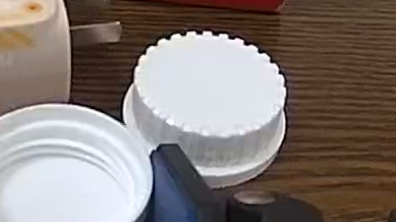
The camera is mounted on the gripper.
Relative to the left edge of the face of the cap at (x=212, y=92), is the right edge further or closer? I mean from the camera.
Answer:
further
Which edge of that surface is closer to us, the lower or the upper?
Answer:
lower
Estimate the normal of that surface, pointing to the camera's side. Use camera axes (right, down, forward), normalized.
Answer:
[0.12, -0.71, -0.70]
